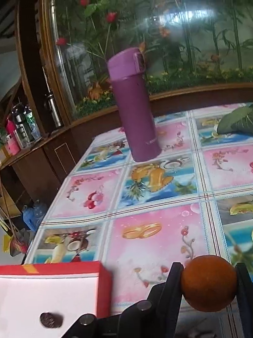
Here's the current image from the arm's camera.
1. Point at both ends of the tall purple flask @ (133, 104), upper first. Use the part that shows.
(121, 50) and (148, 160)
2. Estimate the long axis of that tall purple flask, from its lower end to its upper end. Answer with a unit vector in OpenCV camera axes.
[-0.34, -0.82, -0.47]
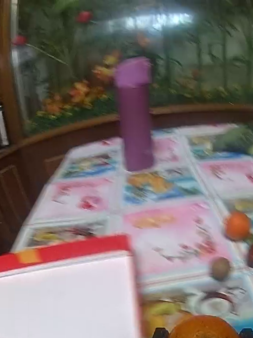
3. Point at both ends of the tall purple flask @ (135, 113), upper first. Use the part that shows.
(132, 57) and (140, 170)
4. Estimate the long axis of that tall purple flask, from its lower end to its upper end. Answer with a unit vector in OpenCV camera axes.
[-0.14, -0.91, -0.39]
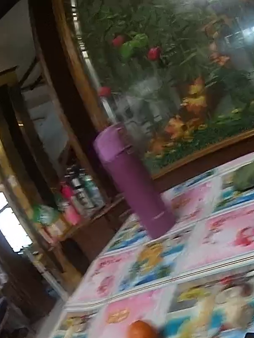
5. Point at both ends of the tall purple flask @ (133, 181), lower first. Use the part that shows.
(165, 233) and (105, 129)
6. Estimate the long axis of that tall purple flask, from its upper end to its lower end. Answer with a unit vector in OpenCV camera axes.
[0.53, 0.85, 0.07]
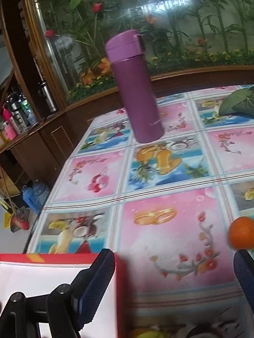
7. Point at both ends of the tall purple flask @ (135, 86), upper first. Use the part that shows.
(118, 33) and (153, 141)
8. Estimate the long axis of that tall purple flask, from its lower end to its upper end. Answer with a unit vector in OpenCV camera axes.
[-0.37, -0.73, -0.58]
